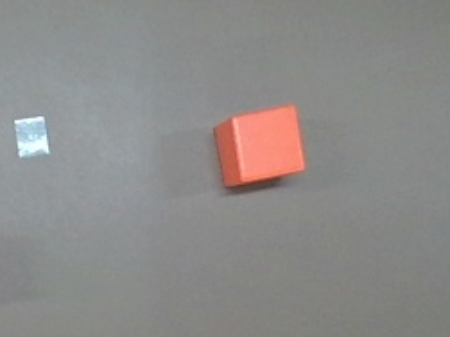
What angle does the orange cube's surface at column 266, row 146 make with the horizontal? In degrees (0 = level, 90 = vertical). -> 1°
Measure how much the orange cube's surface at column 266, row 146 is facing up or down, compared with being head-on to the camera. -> up by 7°
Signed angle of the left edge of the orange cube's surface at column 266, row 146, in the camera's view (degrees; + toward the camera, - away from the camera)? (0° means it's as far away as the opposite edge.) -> 18
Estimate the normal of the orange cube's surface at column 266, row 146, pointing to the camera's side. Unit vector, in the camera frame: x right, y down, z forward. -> (0.25, -0.09, -0.96)
